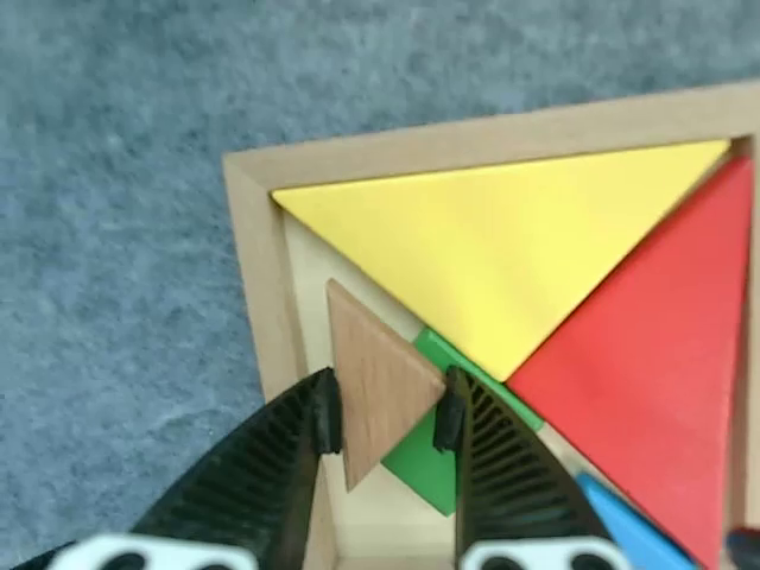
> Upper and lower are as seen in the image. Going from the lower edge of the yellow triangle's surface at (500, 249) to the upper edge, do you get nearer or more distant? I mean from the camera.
nearer
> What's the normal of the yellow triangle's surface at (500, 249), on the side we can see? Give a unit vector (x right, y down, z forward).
x=-0.16, y=0.21, z=-0.96
